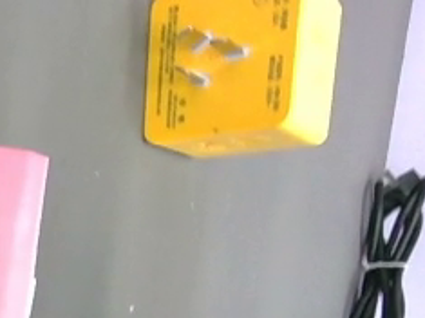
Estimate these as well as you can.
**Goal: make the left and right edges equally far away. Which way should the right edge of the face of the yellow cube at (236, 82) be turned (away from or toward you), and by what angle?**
turn it 16° away from me

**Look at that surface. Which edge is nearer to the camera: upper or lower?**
the lower edge

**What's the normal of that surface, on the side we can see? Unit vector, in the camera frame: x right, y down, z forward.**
(-0.29, -0.11, -0.95)

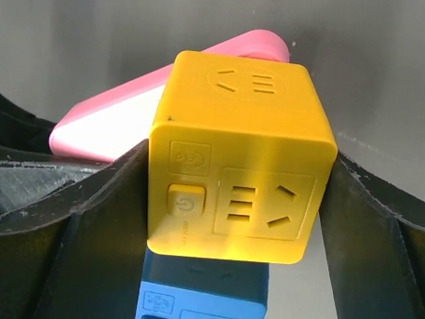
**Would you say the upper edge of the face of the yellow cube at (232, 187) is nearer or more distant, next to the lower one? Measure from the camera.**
nearer

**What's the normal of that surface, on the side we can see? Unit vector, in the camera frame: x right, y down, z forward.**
(-0.04, 0.56, -0.83)

